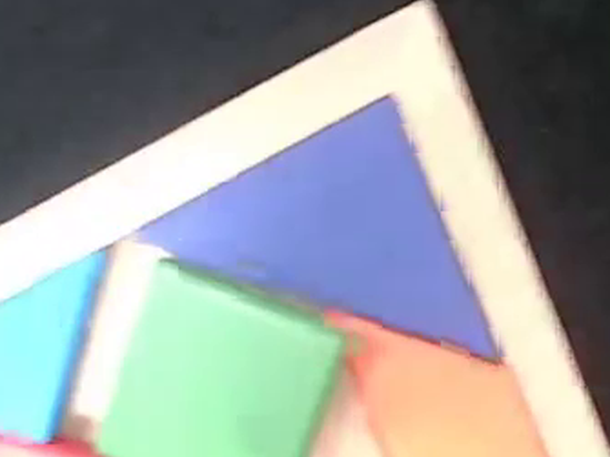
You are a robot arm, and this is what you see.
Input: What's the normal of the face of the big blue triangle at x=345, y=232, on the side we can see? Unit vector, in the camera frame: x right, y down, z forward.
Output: (0.04, 0.10, -0.99)
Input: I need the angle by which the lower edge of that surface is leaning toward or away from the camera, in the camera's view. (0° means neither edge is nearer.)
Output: away by 6°
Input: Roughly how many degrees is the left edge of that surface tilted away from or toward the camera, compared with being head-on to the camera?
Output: toward by 5°
